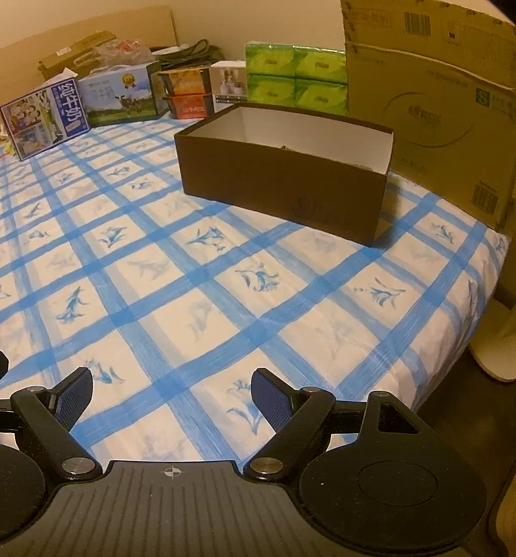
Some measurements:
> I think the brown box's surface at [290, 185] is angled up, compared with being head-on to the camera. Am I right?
no
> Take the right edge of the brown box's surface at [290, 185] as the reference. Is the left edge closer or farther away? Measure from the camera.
farther away
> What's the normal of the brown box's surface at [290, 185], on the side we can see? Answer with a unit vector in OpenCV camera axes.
x=-0.45, y=0.62, z=-0.64
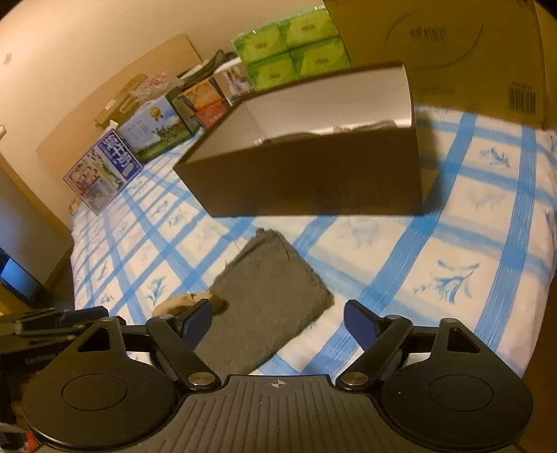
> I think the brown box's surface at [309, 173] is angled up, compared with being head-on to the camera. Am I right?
no
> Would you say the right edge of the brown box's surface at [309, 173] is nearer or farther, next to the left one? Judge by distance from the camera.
nearer
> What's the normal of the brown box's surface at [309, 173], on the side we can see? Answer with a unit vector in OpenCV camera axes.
x=-0.35, y=0.76, z=-0.54
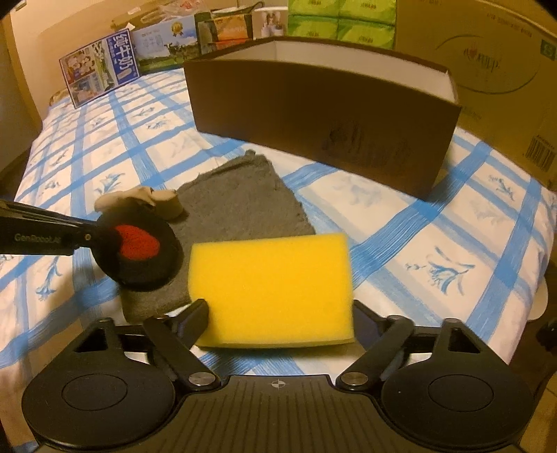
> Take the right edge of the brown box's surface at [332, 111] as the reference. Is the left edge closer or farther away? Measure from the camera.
farther away
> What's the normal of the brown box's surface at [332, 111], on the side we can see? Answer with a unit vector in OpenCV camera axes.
x=-0.51, y=0.66, z=-0.56
